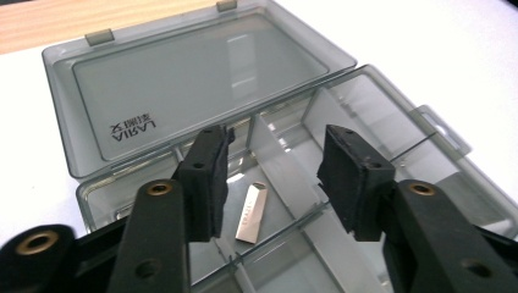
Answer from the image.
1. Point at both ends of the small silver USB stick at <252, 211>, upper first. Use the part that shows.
<260, 182> and <245, 242>
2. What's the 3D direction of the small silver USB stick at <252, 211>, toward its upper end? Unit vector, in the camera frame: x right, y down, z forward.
x=0.23, y=-0.81, z=0.54
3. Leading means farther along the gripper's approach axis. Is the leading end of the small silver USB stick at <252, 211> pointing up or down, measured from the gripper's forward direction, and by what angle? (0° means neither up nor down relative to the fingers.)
up by 39 deg
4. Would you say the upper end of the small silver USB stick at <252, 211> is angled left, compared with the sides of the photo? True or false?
false
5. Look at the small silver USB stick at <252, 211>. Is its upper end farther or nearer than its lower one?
farther
